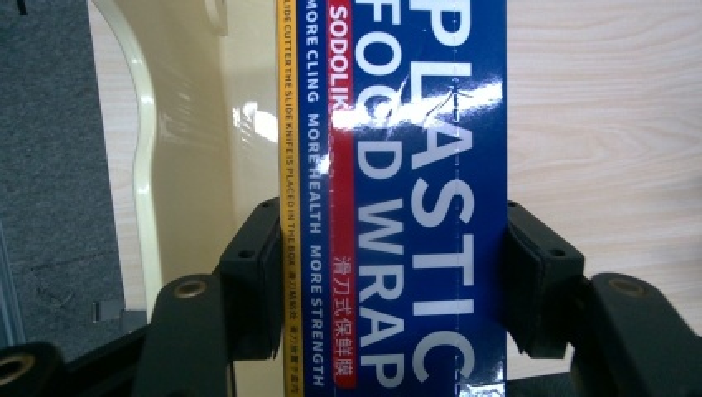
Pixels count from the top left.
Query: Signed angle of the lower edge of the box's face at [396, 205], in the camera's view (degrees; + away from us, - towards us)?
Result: 2
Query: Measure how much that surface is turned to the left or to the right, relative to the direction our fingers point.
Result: Right by 2 degrees
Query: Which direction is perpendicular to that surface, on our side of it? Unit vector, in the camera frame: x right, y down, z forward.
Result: (0.03, 0.02, -1.00)
